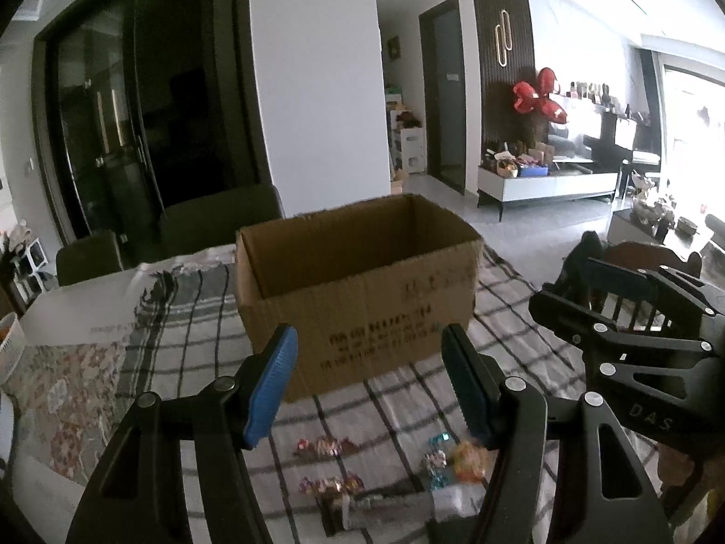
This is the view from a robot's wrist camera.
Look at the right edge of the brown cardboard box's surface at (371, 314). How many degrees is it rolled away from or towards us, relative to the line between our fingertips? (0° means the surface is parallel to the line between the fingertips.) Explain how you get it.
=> Normal (right, down, forward): [0.33, 0.54, -0.78]
Line between the fingertips: [1.00, 0.01, -0.01]
Result: away by 20°
